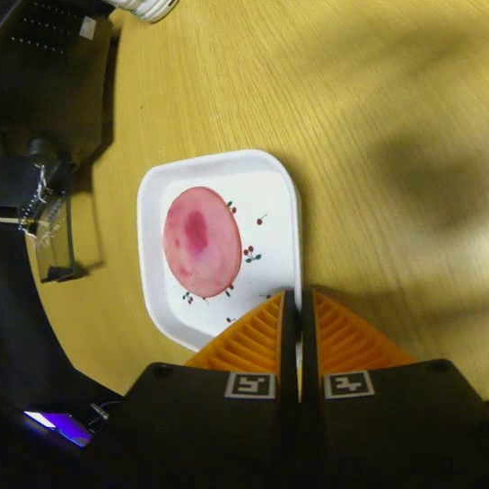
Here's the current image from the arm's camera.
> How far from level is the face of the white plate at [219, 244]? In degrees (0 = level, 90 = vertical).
2°.
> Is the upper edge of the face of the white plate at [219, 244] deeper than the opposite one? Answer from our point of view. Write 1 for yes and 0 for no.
0
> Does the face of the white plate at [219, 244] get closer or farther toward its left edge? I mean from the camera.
Farther.
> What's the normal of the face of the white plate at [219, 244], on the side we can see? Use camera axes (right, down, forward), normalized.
x=-0.60, y=0.14, z=-0.79
